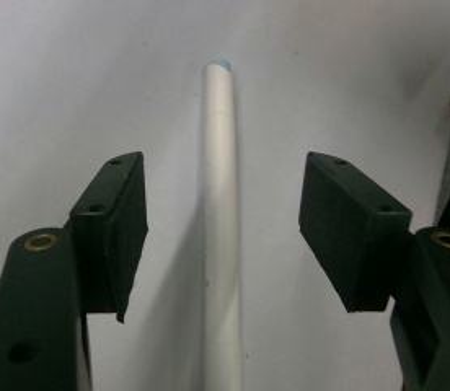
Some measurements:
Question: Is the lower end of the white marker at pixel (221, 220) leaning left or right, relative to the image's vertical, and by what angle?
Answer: 1° right.

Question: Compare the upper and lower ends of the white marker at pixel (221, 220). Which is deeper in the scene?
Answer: Upper.

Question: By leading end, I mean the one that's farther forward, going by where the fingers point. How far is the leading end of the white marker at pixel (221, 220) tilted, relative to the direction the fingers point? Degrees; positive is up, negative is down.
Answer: 55

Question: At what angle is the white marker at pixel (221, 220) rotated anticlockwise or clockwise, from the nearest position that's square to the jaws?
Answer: 0°.

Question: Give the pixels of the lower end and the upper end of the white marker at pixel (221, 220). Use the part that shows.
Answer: (223, 390) and (218, 60)

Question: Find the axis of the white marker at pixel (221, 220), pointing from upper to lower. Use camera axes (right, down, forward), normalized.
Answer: (0.02, 0.95, -0.30)

